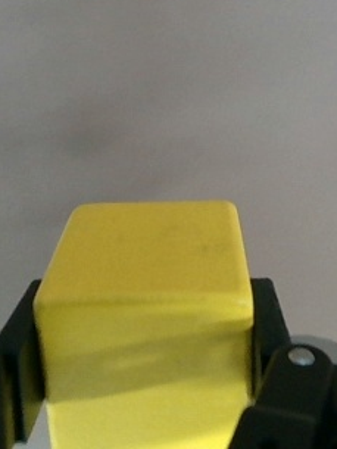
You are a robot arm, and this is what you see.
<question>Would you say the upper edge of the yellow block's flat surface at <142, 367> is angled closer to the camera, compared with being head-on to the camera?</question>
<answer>Yes.</answer>
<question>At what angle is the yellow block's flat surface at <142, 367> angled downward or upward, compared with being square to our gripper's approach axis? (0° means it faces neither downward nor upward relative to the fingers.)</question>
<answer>5 deg downward.</answer>
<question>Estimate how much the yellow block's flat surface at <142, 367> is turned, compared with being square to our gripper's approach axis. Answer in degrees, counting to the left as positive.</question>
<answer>2</answer>
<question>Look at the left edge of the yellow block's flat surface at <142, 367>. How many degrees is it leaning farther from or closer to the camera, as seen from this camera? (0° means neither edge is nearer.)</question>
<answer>6 deg farther from the camera.</answer>
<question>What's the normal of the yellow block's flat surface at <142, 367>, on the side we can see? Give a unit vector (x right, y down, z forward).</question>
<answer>x=-0.05, y=0.41, z=-0.91</answer>
